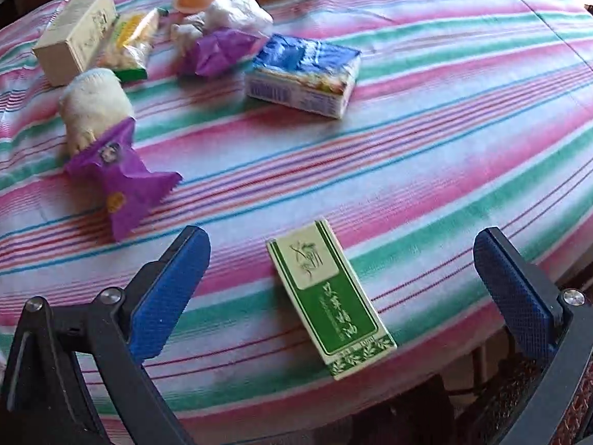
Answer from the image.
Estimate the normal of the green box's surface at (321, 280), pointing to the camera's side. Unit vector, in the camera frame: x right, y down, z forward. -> [-0.07, -0.29, -0.95]
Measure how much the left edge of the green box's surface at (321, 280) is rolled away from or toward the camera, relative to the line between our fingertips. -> 3 deg toward
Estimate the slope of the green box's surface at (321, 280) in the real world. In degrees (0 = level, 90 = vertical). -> 4 deg
